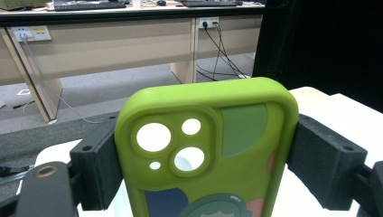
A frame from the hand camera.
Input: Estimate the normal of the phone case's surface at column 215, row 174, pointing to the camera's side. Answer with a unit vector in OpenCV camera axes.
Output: (0.15, 0.37, -0.92)
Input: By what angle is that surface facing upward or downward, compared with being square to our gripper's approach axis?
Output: 5 degrees downward
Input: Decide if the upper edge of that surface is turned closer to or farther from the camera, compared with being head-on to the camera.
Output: closer to the camera
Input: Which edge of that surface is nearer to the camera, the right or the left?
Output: the left edge
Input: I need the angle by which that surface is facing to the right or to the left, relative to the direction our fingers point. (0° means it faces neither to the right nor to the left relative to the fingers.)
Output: 8 degrees to the right
